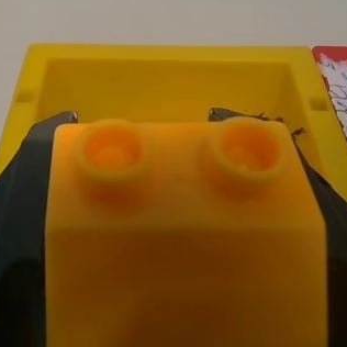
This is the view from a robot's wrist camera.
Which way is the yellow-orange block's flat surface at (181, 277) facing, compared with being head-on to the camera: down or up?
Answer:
down
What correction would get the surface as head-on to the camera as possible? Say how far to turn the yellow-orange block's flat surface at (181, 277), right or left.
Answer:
turn it 9 degrees left
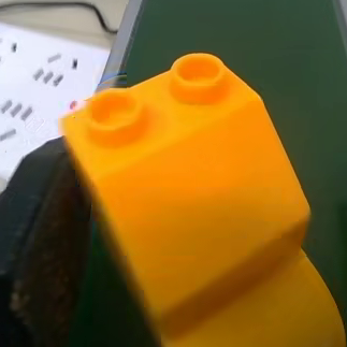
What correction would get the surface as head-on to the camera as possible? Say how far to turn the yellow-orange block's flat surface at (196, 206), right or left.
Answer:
turn it 15 degrees left
